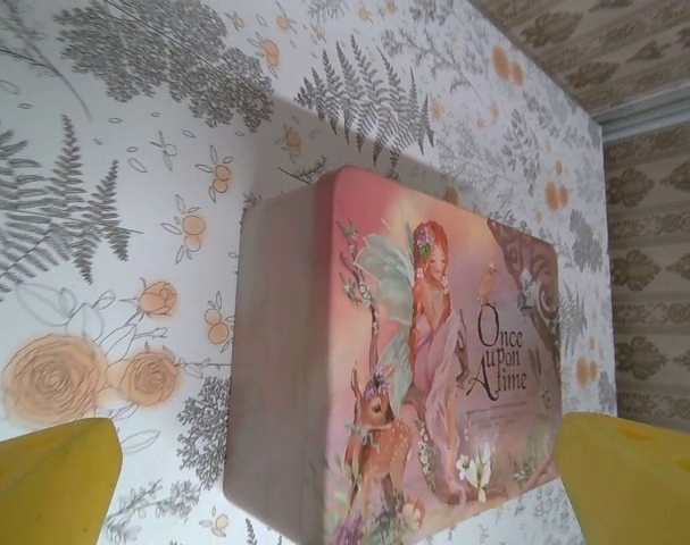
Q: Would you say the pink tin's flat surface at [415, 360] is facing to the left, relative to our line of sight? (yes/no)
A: no
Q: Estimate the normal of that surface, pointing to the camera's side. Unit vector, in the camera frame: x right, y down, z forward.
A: x=0.69, y=-0.08, z=-0.72
